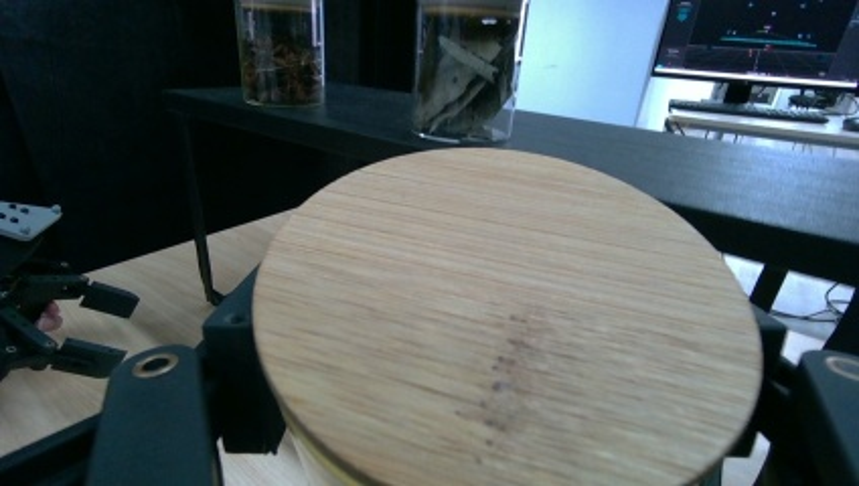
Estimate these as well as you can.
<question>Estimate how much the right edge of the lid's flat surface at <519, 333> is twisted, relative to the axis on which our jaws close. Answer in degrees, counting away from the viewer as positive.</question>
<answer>0</answer>
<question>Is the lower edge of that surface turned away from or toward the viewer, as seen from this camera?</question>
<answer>Toward</answer>
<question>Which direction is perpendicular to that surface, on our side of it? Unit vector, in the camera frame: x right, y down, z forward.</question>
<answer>x=0.01, y=-0.78, z=-0.63</answer>
